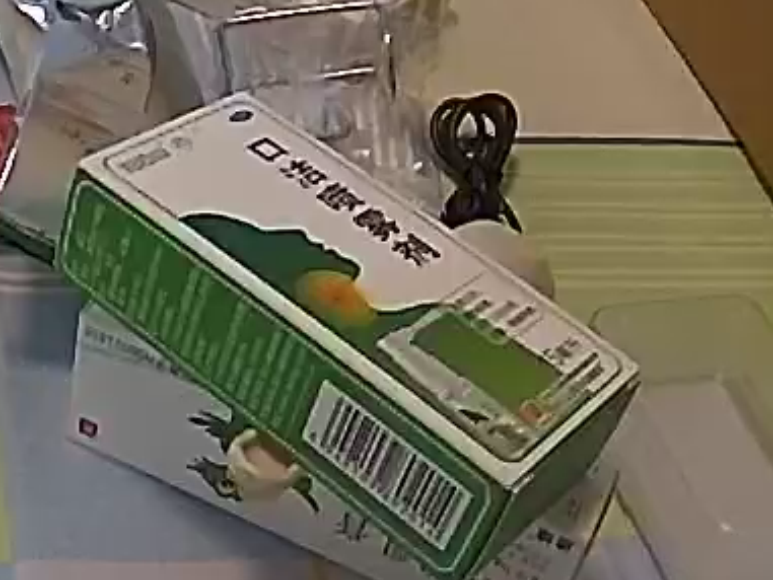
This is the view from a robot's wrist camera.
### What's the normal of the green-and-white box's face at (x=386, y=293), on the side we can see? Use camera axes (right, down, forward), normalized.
(0.30, -0.75, -0.59)

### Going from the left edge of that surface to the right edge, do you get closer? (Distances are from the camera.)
nope

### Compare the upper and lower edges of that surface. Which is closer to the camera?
lower

